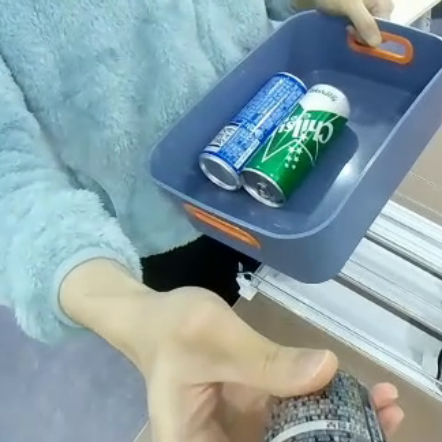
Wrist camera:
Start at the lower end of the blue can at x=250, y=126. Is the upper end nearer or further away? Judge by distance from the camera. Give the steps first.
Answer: Ends: upper x=296, y=76; lower x=206, y=177
Axis, lower to upper (right, down, forward): (0.58, -0.75, 0.31)
Result: further away
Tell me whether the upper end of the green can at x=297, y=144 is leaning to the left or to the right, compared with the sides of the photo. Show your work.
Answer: Ends: upper x=341, y=92; lower x=254, y=197
Result: right
